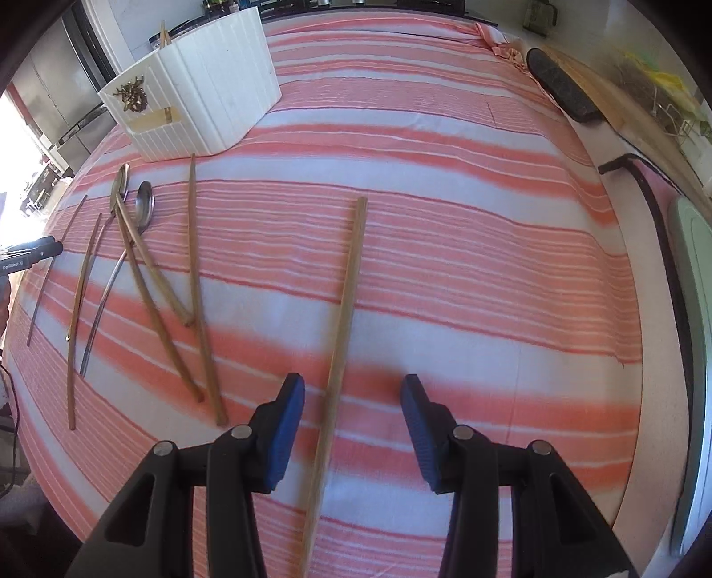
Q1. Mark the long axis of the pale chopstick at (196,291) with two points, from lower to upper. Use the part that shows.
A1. (223,425) and (195,154)

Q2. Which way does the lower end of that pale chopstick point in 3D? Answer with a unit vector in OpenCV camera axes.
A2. (0.36, 0.85, -0.39)

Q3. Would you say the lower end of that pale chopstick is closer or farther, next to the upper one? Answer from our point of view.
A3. Closer.

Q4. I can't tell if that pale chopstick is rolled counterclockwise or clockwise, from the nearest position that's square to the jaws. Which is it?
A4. Counterclockwise.

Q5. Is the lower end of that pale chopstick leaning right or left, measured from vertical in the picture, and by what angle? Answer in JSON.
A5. {"direction": "right", "degrees": 6}

